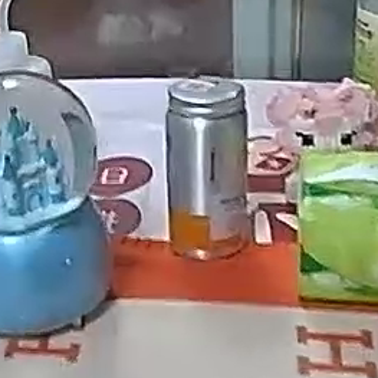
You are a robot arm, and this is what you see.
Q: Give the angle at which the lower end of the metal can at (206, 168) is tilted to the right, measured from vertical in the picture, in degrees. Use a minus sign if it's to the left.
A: 3
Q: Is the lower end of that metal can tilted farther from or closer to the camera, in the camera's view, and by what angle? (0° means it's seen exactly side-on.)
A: 22 degrees farther.
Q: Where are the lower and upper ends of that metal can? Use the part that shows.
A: (210, 258) and (202, 79)
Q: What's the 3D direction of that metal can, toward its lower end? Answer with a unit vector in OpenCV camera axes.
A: [0.06, 0.92, 0.39]
